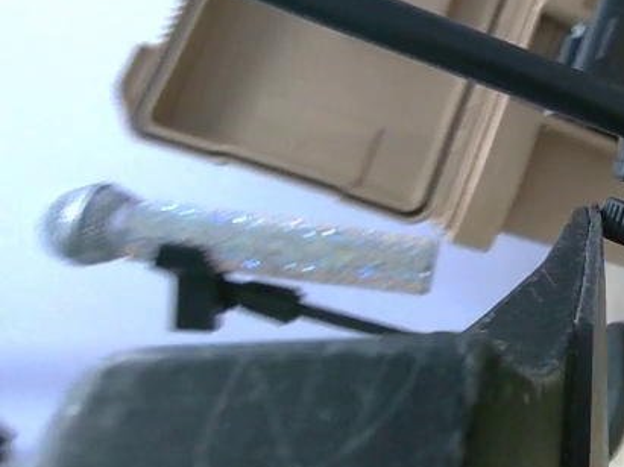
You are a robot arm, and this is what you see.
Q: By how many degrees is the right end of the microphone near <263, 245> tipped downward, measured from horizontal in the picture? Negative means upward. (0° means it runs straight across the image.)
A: 9
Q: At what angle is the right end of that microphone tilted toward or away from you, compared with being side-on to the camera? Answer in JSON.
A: {"direction": "toward", "degrees": 15}
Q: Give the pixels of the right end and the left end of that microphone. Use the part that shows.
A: <433, 272> and <46, 211>
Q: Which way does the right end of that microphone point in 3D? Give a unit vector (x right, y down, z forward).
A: [0.96, 0.20, -0.19]
